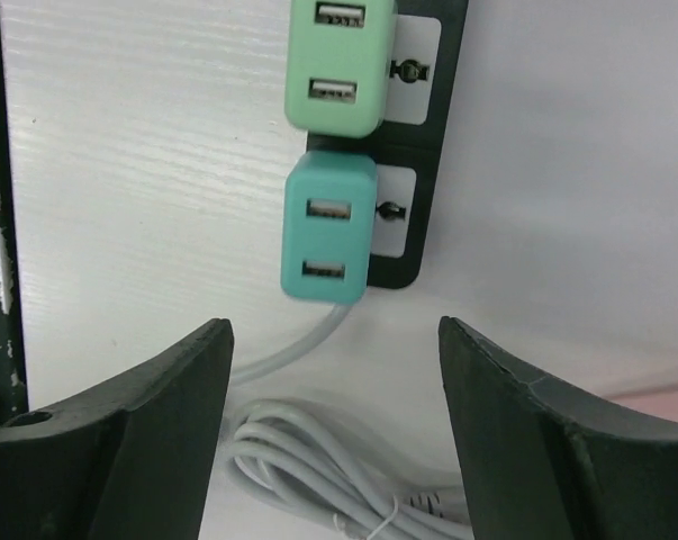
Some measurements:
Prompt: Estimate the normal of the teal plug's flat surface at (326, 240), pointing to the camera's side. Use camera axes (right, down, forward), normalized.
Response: (-0.09, 0.35, -0.93)

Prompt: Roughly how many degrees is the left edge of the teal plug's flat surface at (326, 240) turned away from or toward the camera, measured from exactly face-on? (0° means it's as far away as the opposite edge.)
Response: 7° away from the camera.

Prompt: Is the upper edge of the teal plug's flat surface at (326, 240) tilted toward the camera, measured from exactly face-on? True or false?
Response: True.

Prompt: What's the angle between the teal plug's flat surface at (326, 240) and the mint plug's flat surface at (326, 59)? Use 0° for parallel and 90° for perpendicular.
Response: 2°.

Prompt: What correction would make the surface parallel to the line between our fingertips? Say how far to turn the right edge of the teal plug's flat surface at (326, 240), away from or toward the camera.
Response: Turn it 5° away from the camera.

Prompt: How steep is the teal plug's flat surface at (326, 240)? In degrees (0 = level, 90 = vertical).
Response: 2°.

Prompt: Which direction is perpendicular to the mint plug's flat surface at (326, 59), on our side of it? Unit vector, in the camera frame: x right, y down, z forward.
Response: (-0.12, 0.34, -0.93)

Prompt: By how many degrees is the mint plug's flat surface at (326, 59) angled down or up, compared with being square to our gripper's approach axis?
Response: 31° up.

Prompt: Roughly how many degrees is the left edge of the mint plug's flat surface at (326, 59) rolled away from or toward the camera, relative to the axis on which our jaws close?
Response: 7° away from the camera.

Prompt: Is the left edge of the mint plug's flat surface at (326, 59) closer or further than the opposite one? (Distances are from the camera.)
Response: Further.

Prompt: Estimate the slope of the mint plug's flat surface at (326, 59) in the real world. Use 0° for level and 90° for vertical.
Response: 0°.

